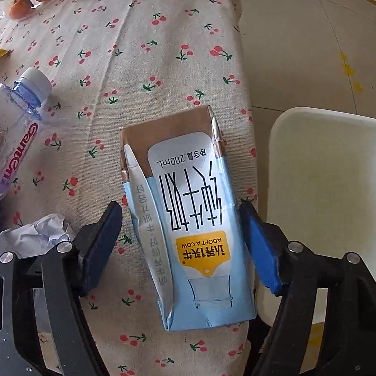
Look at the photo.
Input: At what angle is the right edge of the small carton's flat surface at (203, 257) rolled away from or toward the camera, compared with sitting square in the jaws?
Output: toward by 13 degrees
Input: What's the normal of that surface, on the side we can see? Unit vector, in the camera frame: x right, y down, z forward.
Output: (-0.19, -0.06, -0.98)
